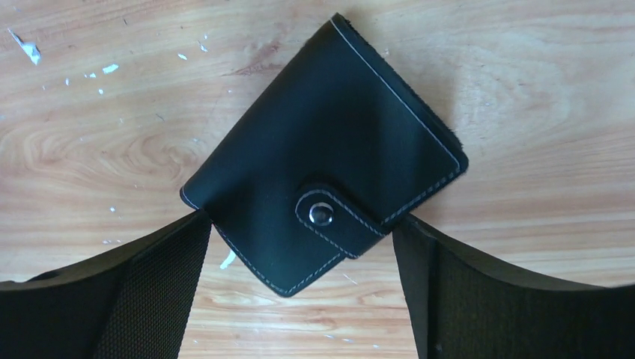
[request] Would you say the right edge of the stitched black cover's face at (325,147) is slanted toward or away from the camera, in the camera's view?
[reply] toward
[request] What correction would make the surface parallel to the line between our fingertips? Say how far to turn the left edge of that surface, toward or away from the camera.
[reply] turn it toward the camera by 16°
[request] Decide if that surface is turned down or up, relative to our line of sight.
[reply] down
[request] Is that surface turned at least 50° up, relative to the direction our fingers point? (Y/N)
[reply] N
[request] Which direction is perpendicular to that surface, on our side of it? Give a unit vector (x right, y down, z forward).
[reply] x=-0.27, y=0.31, z=-0.91
